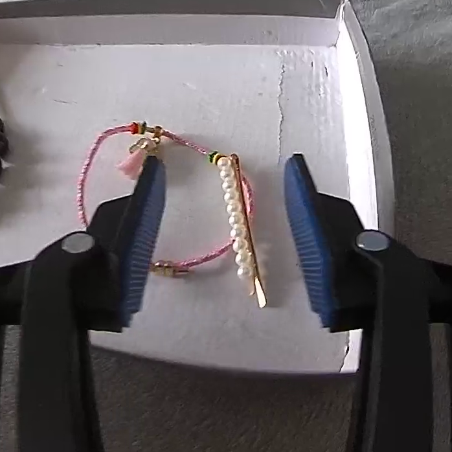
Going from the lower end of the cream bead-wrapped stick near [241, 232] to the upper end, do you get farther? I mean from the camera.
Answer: yes
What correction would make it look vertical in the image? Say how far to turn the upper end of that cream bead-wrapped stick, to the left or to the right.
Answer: turn it right by 12°
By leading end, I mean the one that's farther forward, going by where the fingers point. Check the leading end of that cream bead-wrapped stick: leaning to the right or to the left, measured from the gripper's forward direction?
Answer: left
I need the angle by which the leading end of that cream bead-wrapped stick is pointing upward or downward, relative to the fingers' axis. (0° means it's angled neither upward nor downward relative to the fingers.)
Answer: up by 33°
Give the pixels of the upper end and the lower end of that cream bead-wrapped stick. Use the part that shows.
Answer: [225, 155] and [257, 309]
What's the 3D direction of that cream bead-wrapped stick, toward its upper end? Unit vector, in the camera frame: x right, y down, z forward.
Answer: (-0.17, -0.92, 0.34)
